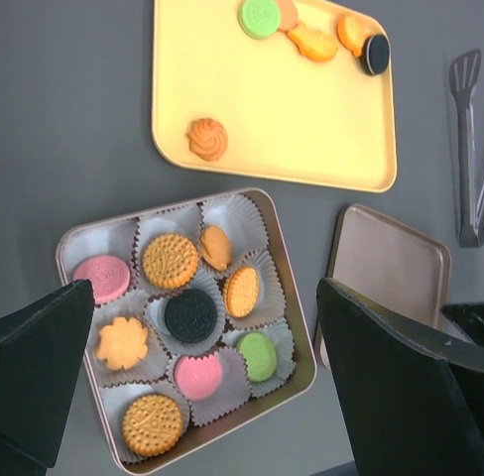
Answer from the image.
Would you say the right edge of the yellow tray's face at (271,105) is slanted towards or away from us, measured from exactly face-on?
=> away from us
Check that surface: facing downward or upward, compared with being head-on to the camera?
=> upward
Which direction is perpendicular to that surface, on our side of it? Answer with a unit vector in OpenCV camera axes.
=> x=0.50, y=-0.09, z=-0.86
